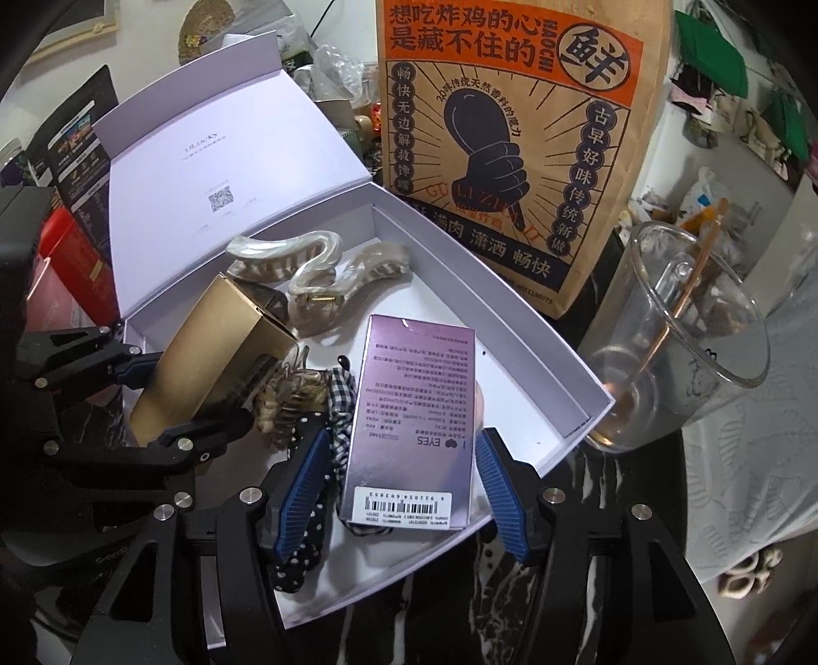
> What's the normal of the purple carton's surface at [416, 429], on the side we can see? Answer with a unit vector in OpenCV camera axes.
[0.06, -0.58, -0.81]
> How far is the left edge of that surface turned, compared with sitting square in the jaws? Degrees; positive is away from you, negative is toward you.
-2
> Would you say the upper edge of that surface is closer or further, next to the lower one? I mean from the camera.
Further
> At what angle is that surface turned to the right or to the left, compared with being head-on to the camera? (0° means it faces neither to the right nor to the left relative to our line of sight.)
5° to the right
